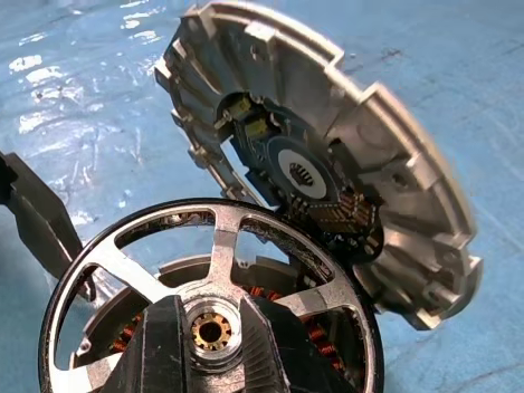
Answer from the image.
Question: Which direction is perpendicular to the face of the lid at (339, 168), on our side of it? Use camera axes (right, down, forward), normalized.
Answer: x=-0.73, y=0.55, z=-0.41

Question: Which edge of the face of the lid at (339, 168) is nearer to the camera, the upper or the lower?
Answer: The upper edge

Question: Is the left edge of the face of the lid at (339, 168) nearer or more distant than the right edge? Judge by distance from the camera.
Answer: More distant

